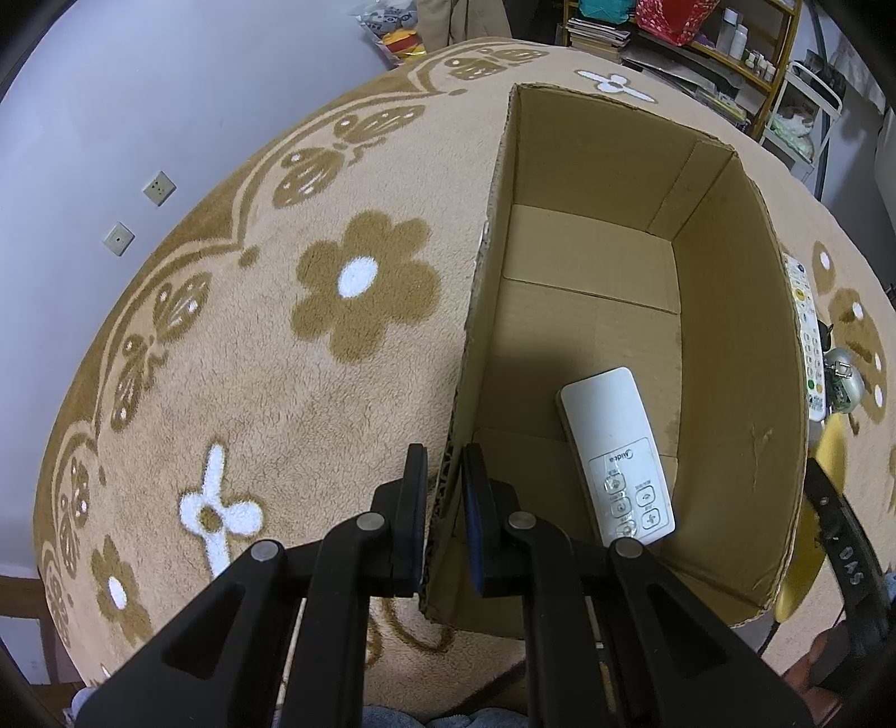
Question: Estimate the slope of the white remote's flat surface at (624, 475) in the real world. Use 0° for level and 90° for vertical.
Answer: 7°.

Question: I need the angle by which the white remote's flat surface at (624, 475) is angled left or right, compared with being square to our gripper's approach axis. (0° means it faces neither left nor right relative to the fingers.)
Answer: Left by 5°.

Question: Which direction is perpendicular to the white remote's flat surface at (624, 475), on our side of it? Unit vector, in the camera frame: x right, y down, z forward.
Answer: (-0.04, -0.41, -0.91)

